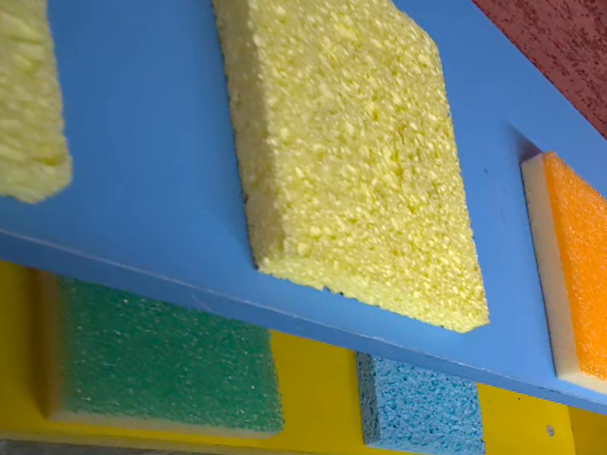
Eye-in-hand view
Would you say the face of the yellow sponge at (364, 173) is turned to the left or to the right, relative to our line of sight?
Right
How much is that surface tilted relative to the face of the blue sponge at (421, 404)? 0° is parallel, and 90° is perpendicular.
2 degrees
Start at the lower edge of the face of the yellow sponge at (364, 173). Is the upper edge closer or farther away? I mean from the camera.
Farther away
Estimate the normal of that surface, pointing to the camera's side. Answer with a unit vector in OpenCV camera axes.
x=0.57, y=-0.42, z=-0.71
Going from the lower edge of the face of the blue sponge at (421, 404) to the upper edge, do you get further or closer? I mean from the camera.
Further
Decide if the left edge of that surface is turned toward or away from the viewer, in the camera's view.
Toward
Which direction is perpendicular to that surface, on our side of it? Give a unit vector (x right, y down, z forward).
x=0.56, y=-0.40, z=-0.73
